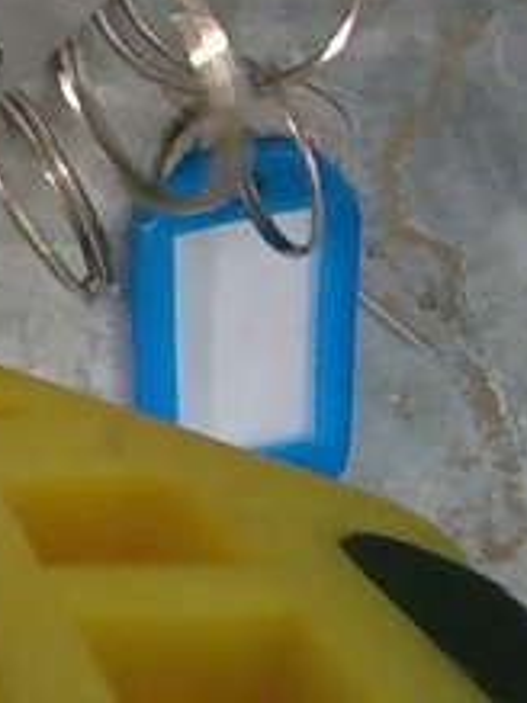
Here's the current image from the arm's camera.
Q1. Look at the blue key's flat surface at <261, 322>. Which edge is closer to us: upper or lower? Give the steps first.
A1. Normal (right, down, forward): (0.42, 0.59, -0.69)
Result: upper

